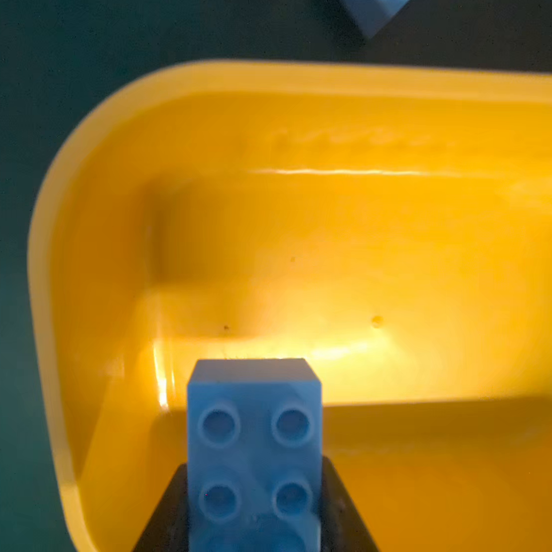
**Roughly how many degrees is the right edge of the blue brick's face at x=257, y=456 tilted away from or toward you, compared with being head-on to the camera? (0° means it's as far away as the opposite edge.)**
3° away

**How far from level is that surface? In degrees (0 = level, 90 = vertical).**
14°

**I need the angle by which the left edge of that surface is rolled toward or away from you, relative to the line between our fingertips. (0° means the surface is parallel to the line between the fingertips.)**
0°

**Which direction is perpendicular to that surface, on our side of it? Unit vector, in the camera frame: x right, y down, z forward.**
[0.10, 0.01, -1.00]

